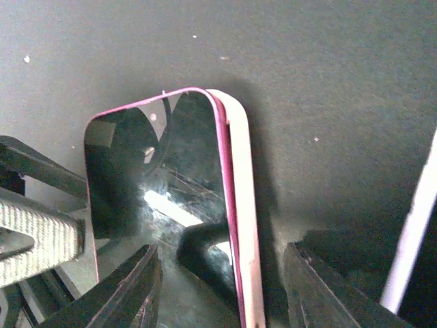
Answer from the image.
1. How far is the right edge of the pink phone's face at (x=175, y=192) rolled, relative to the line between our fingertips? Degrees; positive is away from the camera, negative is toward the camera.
-28
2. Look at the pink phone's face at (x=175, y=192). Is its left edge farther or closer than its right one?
Farther
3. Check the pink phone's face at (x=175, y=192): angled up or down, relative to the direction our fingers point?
Up
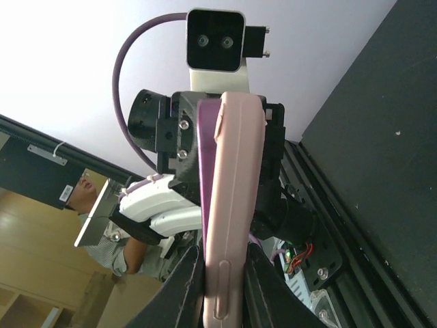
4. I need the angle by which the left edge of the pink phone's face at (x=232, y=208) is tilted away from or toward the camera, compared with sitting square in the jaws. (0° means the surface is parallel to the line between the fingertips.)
4° toward
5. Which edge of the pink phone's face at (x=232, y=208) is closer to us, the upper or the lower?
Upper
